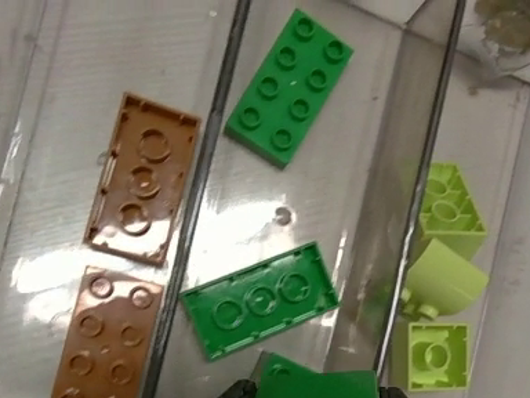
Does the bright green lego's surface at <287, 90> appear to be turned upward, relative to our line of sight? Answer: yep
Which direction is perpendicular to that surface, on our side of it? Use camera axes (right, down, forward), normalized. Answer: [0.18, -0.19, -0.97]
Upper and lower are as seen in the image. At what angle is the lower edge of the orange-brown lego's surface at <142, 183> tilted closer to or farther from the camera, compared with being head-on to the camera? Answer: closer by 12°
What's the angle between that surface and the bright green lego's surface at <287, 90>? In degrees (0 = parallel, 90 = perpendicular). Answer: 1°
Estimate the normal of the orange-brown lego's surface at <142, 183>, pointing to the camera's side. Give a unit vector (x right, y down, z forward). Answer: [0.16, -0.19, -0.97]
